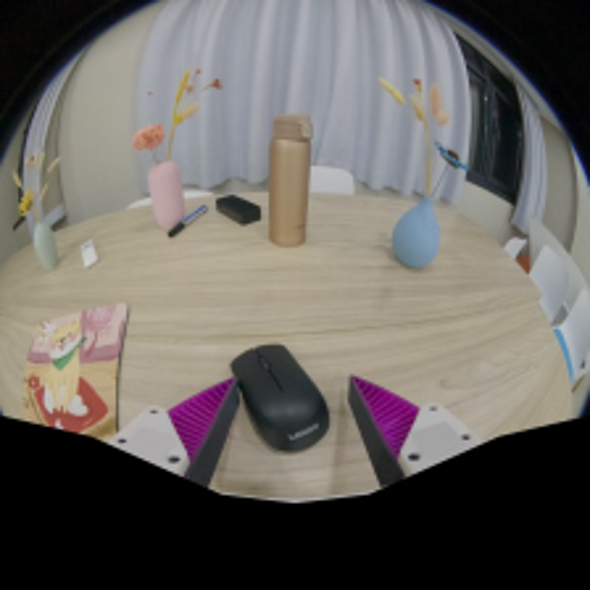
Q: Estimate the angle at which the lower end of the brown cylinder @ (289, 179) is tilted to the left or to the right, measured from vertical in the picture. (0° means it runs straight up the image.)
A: 2 degrees to the left
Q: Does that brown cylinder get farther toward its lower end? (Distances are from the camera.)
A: yes
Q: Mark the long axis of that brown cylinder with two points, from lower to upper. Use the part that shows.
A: (287, 246) and (292, 114)
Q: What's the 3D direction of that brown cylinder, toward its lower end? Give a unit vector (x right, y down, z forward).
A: (-0.04, 0.75, 0.66)
